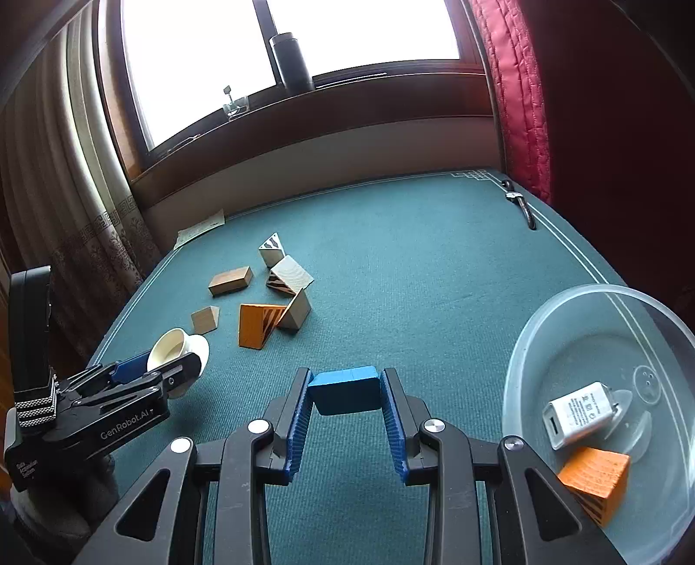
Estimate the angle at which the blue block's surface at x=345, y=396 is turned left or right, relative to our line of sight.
left by 2 deg
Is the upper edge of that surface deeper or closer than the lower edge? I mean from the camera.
closer
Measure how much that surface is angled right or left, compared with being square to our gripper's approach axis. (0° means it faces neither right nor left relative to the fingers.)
left by 1 deg
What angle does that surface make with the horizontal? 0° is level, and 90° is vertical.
78 deg
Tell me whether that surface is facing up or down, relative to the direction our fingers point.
down
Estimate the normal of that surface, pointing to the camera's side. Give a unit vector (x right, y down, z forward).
x=-0.01, y=0.43, z=-0.90
